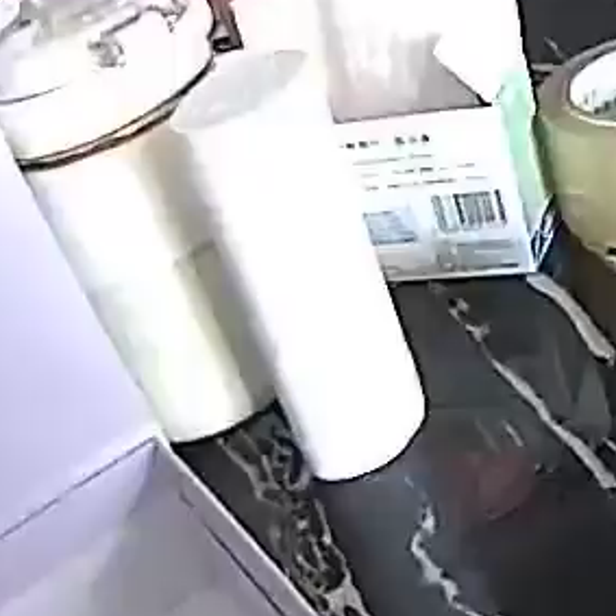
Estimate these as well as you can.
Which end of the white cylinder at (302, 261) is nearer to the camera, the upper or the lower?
The upper end.
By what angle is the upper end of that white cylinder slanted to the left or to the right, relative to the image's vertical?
19 degrees to the left.
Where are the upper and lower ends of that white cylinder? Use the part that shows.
(236, 52) and (376, 469)
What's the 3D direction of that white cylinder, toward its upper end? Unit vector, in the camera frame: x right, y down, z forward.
(-0.30, -0.82, -0.49)
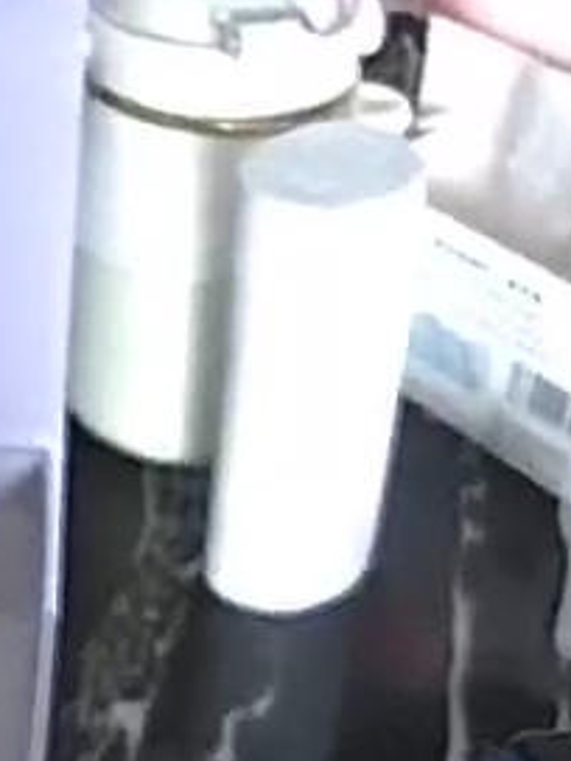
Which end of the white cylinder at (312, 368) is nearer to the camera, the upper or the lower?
The upper end.
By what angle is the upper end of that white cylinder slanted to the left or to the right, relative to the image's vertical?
8 degrees to the right.
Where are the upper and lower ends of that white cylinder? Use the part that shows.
(343, 122) and (276, 614)
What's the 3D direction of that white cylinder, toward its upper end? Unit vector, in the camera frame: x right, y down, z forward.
(0.11, -0.83, -0.55)
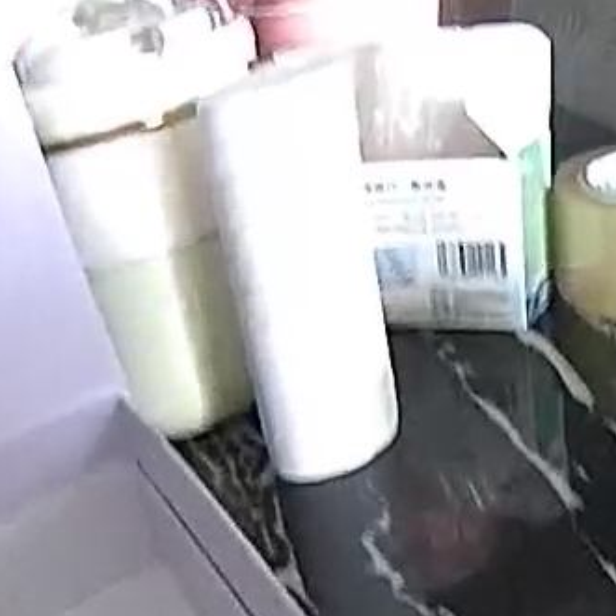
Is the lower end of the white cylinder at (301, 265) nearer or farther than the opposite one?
Farther.
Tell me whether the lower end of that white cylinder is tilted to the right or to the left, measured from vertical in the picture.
To the right.
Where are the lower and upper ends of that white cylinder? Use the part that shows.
(341, 473) and (270, 58)
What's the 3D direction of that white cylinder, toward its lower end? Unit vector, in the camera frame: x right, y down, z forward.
(0.19, 0.91, 0.37)
